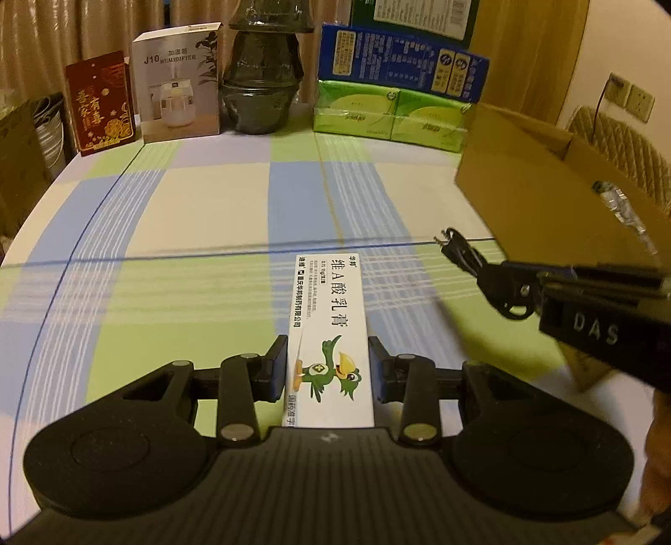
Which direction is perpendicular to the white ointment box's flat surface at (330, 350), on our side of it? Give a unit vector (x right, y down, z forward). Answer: (-0.02, -0.70, -0.71)
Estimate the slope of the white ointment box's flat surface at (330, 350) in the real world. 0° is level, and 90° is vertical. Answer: 8 degrees
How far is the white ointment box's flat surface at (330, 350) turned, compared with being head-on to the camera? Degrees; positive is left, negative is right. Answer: 2
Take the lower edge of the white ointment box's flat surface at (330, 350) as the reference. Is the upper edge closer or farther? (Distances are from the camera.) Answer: farther
